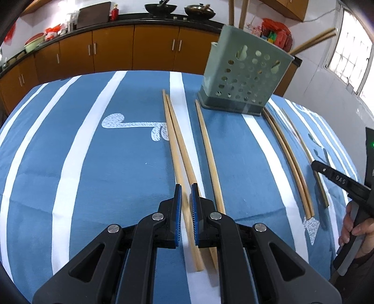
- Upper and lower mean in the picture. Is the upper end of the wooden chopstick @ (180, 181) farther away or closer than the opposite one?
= farther away
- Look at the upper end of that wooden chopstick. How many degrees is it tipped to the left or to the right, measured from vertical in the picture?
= 11 degrees left
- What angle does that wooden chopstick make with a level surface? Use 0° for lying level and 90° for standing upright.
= 0 degrees
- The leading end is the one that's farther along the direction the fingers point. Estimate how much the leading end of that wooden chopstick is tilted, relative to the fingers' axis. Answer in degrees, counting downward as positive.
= -38
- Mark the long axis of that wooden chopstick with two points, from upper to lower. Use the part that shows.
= (163, 89) and (200, 271)
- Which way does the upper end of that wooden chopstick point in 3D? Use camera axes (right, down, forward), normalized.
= (-0.20, -0.79, 0.58)
